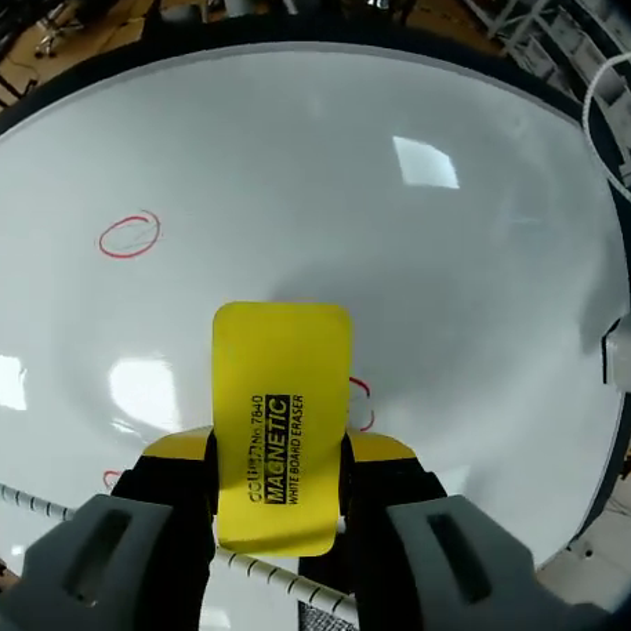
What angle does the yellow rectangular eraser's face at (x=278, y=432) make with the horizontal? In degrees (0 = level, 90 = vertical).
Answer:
5 deg
